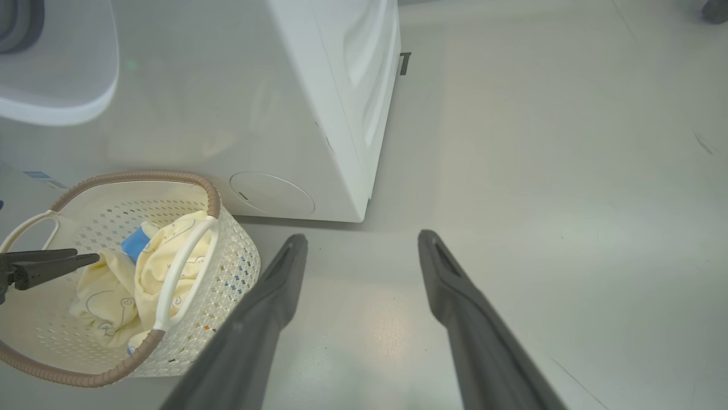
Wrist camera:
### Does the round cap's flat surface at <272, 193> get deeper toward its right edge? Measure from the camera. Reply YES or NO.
NO

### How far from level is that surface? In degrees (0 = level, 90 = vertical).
89°

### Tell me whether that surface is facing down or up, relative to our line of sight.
down

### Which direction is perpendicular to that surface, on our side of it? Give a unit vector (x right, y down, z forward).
[-0.18, 0.85, -0.49]

